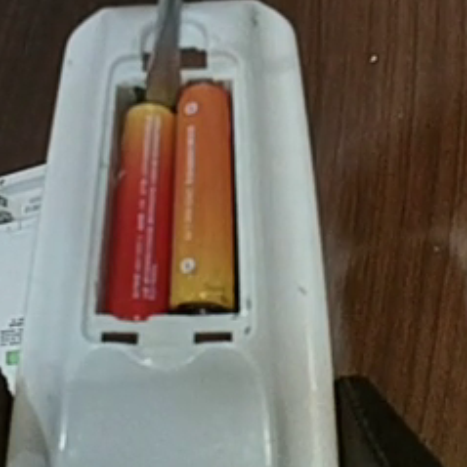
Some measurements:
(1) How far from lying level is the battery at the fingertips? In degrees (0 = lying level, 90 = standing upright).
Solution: 10 degrees.
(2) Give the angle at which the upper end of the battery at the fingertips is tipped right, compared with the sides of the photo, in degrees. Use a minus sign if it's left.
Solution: 0
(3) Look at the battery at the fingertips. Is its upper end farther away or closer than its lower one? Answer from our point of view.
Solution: Farther away.
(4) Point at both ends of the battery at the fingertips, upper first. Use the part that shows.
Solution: x=203, y=83 and x=204, y=311
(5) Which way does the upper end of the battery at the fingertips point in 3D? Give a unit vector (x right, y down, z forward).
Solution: x=-0.03, y=-0.89, z=0.45
